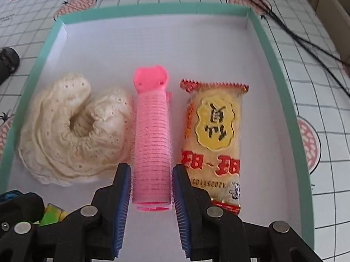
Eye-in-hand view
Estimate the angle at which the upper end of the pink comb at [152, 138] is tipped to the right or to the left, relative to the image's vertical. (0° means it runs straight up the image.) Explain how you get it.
Ends: upper [152, 66]; lower [152, 211]
Result: 0 deg
